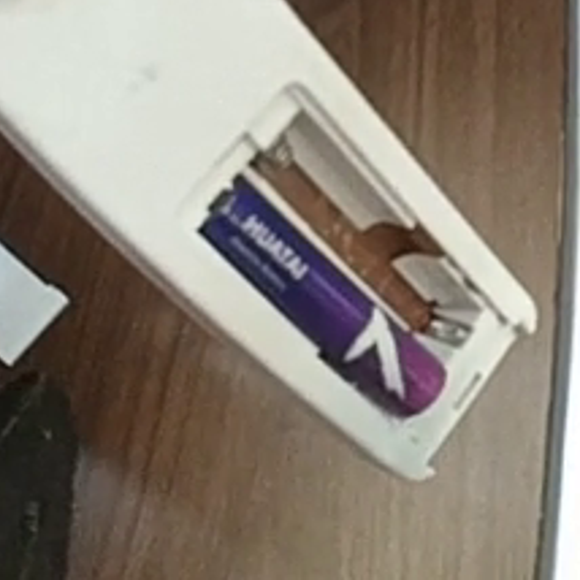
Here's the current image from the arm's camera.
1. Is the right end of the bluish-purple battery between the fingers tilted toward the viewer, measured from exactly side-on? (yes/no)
no
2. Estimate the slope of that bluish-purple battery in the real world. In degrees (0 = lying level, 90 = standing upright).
27°
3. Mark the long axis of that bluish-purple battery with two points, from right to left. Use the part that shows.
x=429, y=405 and x=217, y=199
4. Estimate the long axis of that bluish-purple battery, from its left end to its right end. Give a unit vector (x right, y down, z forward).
(0.64, 0.63, 0.43)
